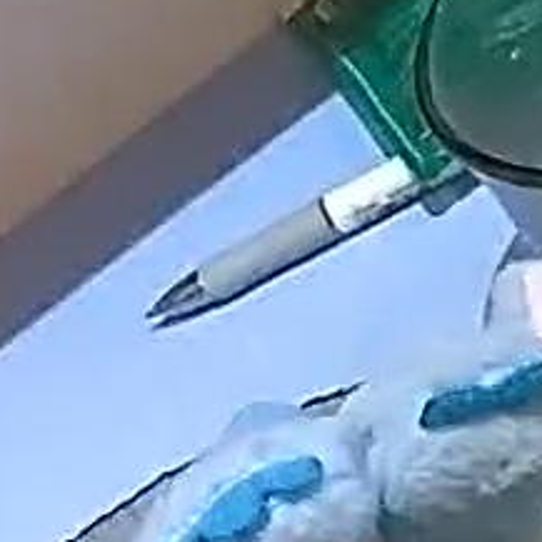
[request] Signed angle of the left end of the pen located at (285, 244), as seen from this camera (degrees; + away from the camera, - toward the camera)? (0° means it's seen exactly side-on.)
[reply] 16
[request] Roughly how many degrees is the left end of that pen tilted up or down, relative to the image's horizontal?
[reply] 28° down
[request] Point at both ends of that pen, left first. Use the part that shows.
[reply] (146, 320) and (424, 169)
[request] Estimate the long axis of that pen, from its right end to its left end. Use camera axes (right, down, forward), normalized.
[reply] x=-0.84, y=0.45, z=0.29
